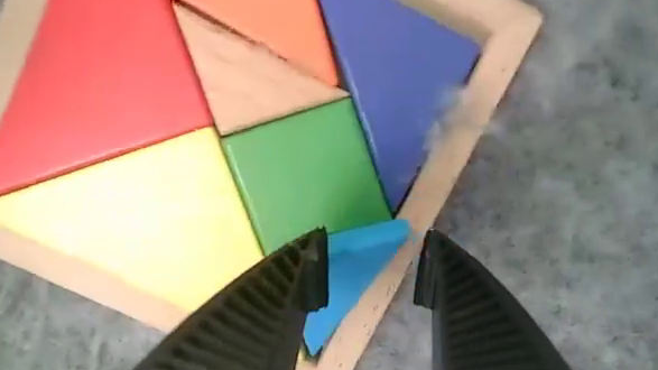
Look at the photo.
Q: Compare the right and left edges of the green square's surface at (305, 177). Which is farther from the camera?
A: Left
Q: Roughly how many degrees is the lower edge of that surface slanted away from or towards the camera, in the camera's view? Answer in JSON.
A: {"direction": "away", "degrees": 9}
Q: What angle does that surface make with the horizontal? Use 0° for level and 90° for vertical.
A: 3 degrees
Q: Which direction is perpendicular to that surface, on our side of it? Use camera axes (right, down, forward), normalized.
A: (-0.10, 0.16, -0.98)
